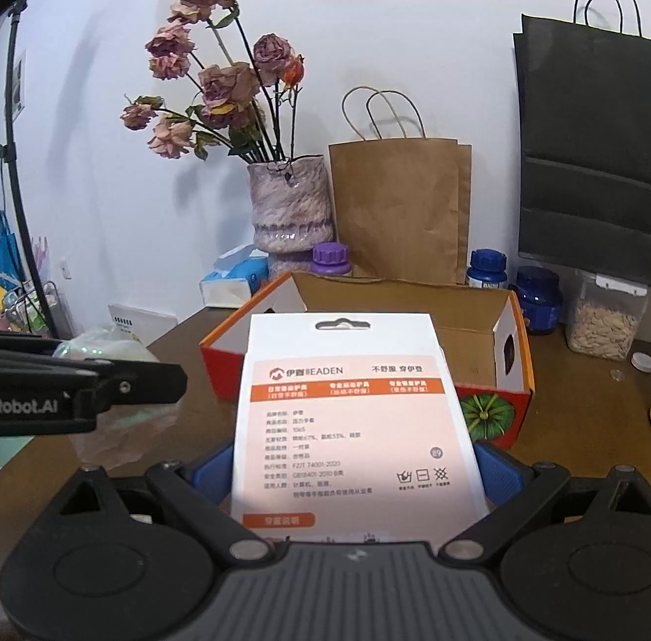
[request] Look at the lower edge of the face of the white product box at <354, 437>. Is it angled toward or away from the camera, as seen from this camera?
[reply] Toward the camera
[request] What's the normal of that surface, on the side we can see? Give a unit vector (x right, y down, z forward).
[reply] x=0.00, y=-0.73, z=-0.69
